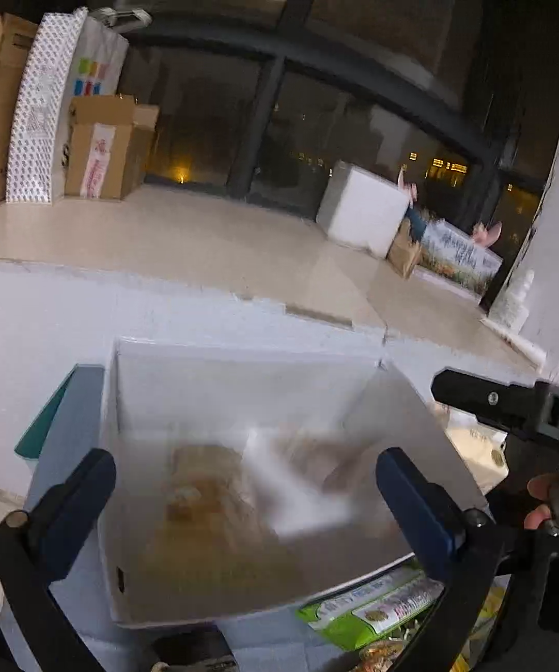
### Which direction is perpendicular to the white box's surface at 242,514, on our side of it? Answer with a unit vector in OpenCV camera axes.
(0.31, -0.80, -0.51)

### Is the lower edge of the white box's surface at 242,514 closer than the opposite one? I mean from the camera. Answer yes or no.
Yes.

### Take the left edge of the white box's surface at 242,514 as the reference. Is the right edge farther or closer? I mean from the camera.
Farther.

